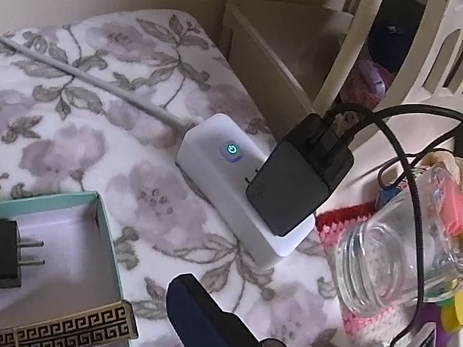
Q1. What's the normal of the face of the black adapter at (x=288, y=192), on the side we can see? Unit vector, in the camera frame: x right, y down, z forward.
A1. x=-0.65, y=0.49, z=-0.58

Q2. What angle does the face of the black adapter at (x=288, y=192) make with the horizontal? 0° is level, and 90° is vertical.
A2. 86 degrees

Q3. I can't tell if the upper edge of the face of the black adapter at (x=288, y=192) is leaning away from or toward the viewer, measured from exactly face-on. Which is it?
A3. toward

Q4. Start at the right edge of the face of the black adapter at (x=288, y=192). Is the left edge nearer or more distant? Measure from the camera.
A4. more distant

